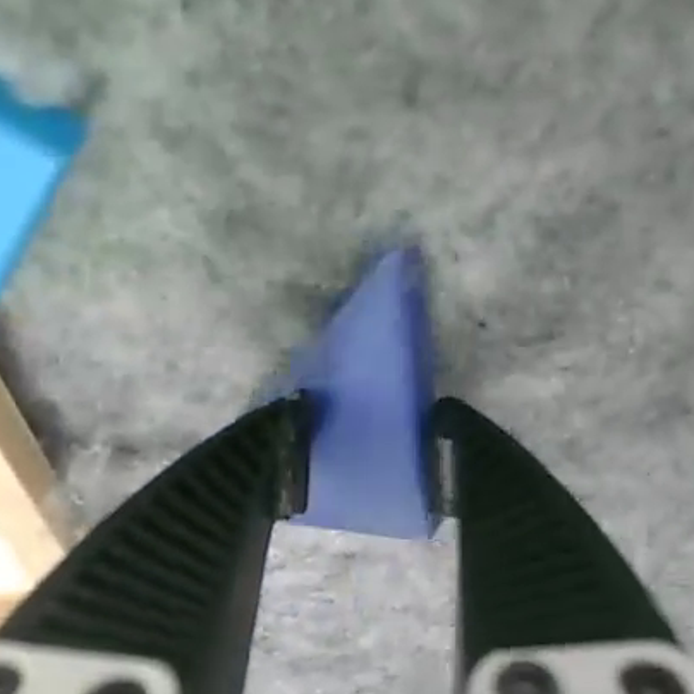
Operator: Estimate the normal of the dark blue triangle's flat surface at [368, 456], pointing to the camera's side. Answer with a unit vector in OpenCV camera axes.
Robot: [-0.24, 0.59, -0.77]
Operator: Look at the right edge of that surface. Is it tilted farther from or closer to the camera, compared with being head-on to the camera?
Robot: Closer.
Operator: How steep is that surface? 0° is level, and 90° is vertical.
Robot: 14 deg.
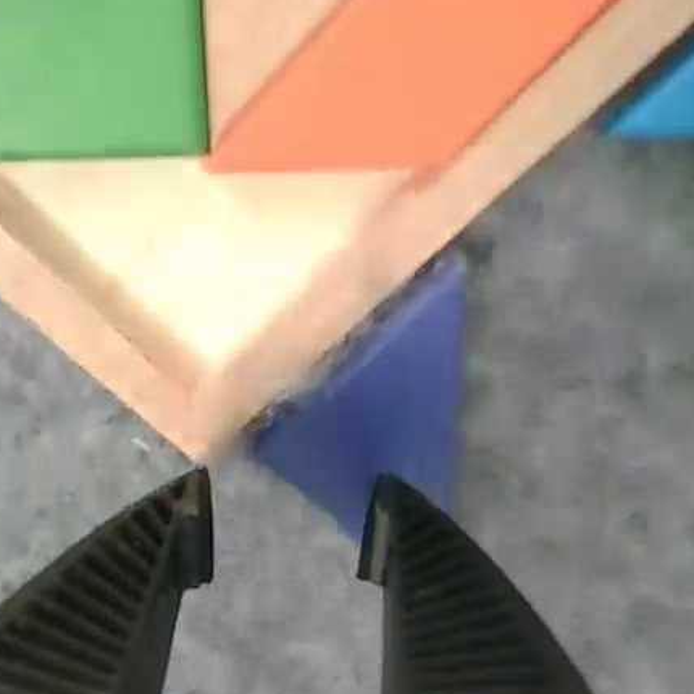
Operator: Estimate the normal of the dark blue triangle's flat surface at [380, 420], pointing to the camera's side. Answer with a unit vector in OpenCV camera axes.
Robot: [0.11, 0.36, -0.93]
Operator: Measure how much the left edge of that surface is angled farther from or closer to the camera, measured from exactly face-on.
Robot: 9 deg closer.
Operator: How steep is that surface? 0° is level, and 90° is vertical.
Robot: 1 deg.
